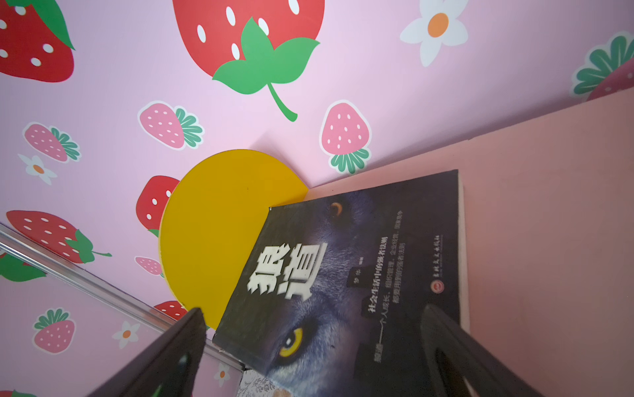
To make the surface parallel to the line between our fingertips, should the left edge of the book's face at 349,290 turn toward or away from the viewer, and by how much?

turn it toward the viewer by 38 degrees

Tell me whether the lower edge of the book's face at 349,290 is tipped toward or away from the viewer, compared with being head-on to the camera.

toward the viewer

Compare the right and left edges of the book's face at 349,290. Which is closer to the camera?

the right edge

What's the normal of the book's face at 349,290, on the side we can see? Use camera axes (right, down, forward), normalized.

(-0.61, -0.62, -0.50)

